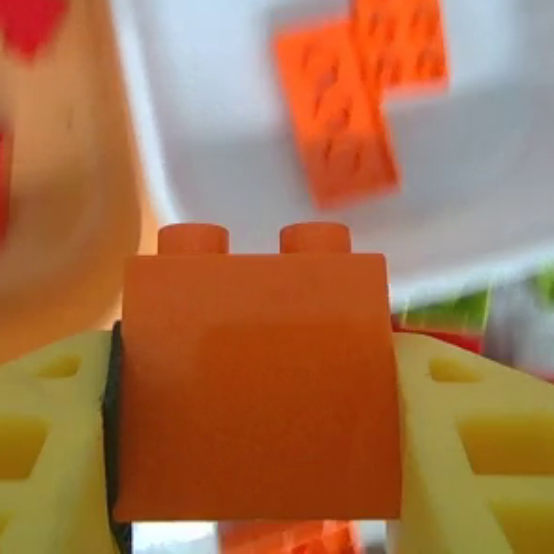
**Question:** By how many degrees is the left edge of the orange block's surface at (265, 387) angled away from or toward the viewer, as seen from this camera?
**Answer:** toward by 3 degrees

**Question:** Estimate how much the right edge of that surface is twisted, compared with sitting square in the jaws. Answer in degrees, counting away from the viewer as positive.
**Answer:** 2

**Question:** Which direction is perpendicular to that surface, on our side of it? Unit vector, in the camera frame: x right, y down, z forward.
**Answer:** [0.07, -0.19, -0.98]

